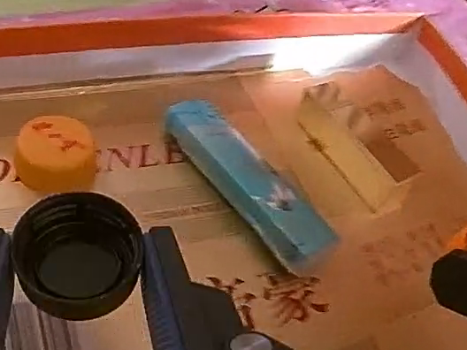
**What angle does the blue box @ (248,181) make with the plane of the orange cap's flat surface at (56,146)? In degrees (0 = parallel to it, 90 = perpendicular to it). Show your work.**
Ends: upper (176,101); lower (317,262)
Axis, lower to upper (right, down, forward): (-0.60, -0.68, 0.42)
Other normal: (0.25, -0.60, -0.76)
Result: 4°.

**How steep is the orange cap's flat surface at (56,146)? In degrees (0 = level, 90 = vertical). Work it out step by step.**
Normal (right, down, forward): (0.25, -0.60, -0.76)
Up: (0.28, -0.61, -0.74)
Result: 2°.

